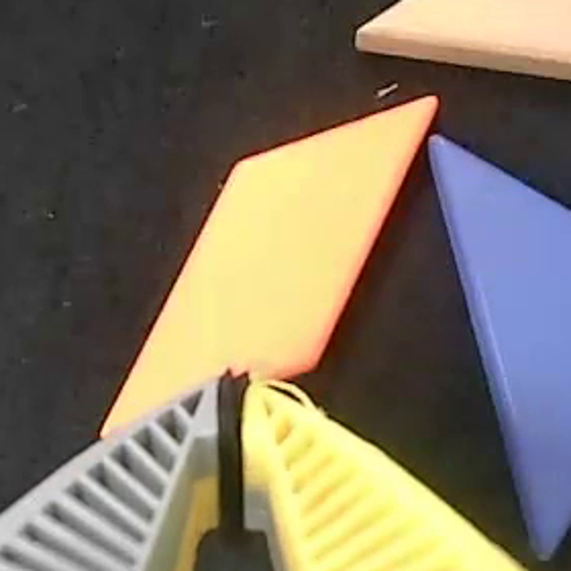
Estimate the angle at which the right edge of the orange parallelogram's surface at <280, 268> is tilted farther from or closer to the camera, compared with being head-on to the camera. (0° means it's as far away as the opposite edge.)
Closer to the camera by 4°.
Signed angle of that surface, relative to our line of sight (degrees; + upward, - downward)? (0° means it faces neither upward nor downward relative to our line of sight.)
11
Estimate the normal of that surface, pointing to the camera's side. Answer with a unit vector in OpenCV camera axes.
(-0.06, -0.18, -0.98)
